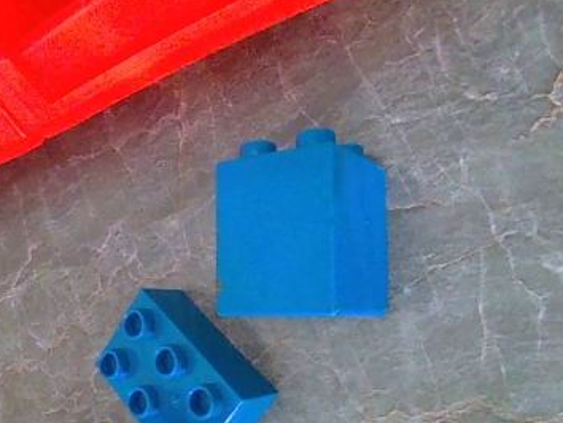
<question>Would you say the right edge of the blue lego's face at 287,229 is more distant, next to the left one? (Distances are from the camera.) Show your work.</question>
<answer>Normal (right, down, forward): x=-0.50, y=-0.14, z=-0.86
Result: no</answer>
